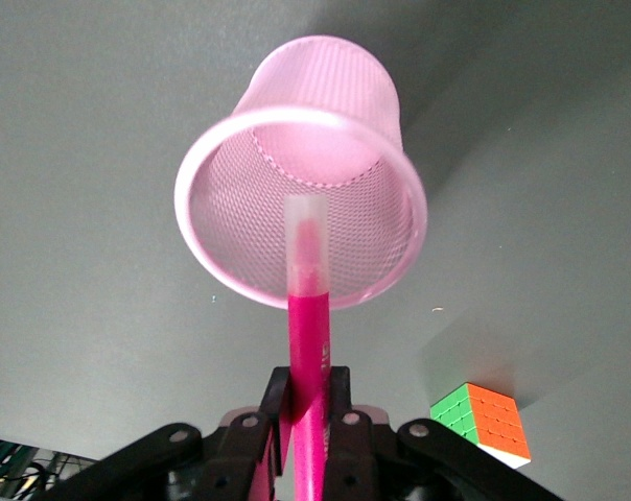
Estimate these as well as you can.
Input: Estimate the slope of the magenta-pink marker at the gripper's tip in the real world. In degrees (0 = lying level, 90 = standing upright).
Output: 31°
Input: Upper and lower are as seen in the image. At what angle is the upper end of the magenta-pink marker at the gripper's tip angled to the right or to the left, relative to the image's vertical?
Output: 1° left
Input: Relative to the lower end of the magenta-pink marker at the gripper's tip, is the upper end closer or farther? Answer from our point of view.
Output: closer
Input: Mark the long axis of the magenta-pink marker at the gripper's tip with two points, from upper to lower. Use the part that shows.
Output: (306, 195) and (312, 500)
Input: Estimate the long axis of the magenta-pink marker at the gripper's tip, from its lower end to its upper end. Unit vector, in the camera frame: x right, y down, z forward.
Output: (-0.01, -0.98, -0.18)
